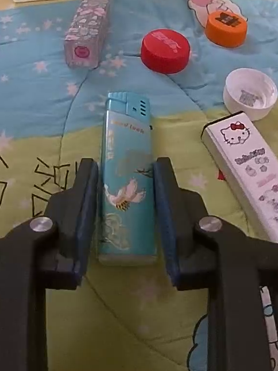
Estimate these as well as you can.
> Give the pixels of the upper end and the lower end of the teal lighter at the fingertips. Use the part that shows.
(125,92) and (126,265)
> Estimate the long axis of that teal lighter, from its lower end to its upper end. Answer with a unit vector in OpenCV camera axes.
x=-0.02, y=-0.94, z=0.35
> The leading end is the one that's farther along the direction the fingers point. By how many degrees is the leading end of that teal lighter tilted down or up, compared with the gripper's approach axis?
Up by 36 degrees.
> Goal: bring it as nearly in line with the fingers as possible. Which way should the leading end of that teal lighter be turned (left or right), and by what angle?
0 degrees.
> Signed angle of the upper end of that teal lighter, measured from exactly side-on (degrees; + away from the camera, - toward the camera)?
23
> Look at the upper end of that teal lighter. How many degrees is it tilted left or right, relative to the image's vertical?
0 degrees.
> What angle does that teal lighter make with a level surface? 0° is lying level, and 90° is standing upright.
5 degrees.
